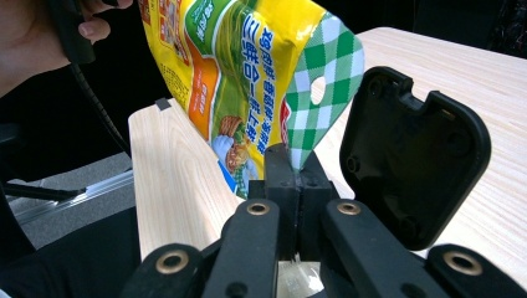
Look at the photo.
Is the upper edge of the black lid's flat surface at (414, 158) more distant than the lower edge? nope
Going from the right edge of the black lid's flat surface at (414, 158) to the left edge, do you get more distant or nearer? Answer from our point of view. more distant
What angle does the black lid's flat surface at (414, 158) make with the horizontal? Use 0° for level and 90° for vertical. 78°
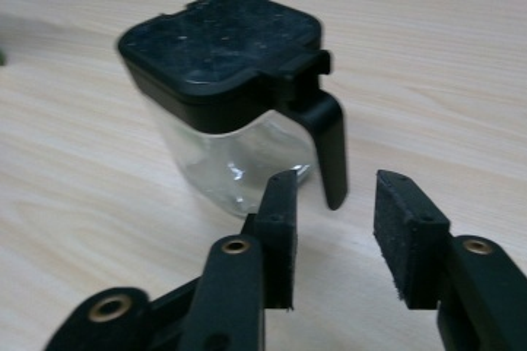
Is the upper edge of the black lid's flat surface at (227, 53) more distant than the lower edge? yep
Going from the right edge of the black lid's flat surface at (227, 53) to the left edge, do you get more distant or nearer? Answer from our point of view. more distant
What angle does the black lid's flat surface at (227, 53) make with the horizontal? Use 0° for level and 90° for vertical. 3°
